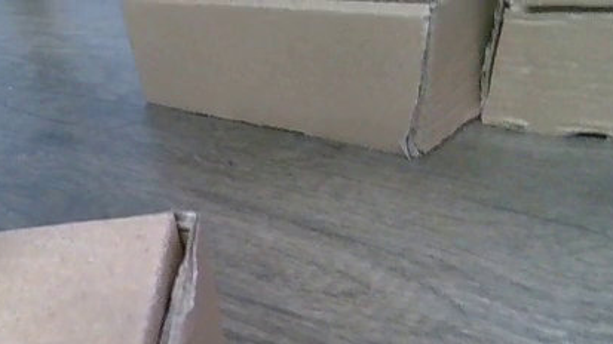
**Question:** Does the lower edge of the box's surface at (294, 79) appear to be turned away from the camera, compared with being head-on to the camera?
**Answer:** Yes.

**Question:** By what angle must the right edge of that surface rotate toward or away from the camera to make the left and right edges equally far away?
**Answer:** Turn it 36 degrees away from the camera.

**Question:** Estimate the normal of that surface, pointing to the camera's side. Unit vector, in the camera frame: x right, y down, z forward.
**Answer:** [-0.54, 0.46, -0.70]

